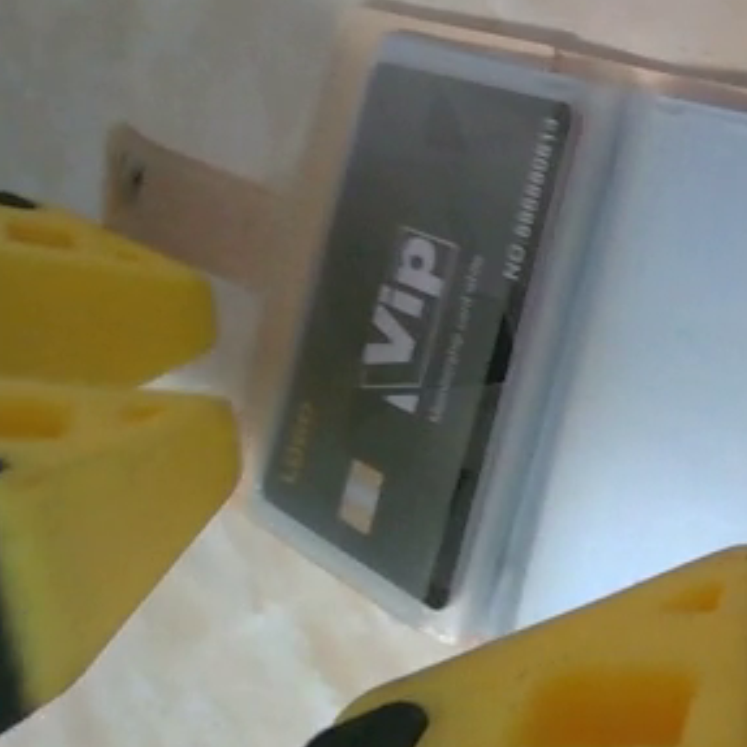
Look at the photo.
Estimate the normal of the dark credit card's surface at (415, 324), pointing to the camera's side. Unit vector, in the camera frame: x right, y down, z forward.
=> (-0.77, -0.02, -0.63)
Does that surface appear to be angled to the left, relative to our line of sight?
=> Yes.
